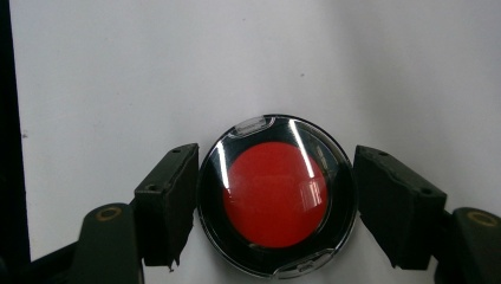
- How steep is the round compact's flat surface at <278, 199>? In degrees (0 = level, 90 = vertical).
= 2 degrees.
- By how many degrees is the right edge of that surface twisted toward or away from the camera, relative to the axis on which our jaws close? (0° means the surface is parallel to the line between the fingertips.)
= 1 degree toward the camera.
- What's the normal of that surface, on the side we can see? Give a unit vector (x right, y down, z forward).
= x=-0.01, y=-0.19, z=-0.98
